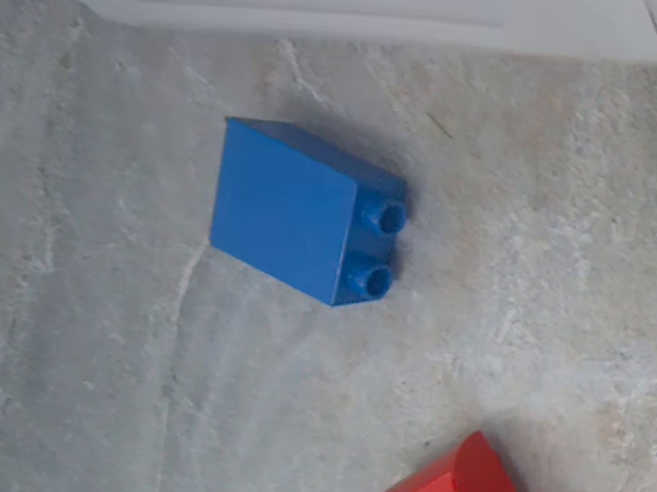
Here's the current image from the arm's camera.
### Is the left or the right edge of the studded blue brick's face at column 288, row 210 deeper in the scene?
left

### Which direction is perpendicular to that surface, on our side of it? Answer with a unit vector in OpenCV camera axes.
[-0.72, 0.08, -0.69]

